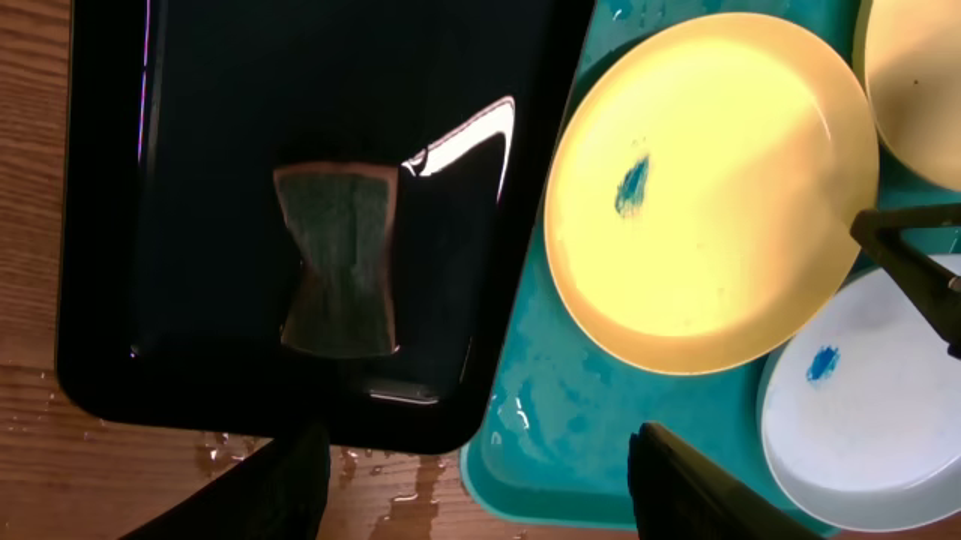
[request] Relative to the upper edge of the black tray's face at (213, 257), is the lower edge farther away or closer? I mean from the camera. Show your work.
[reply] Normal (right, down, forward): [0.15, 0.26, -0.95]
Result: Farther away.
